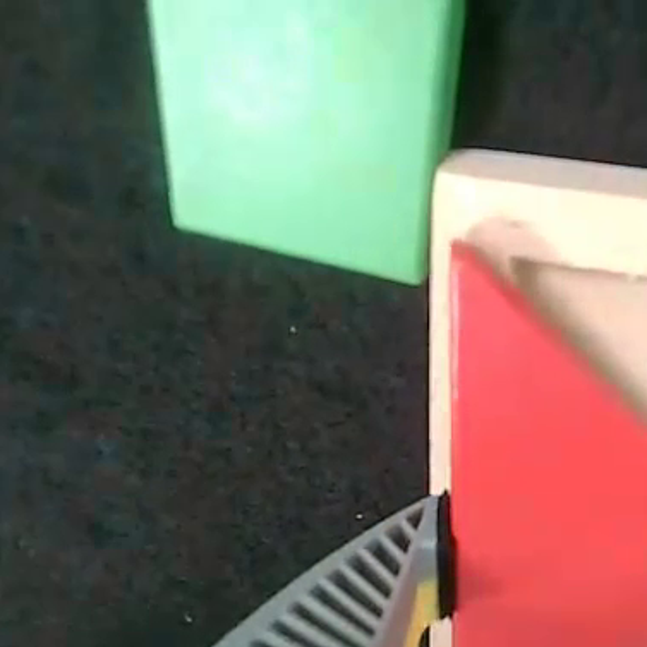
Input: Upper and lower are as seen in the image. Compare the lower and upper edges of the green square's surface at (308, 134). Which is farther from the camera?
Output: Lower
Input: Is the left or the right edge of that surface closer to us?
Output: Right
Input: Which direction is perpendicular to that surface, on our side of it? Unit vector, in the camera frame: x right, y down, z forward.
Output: [-0.37, 0.49, -0.79]
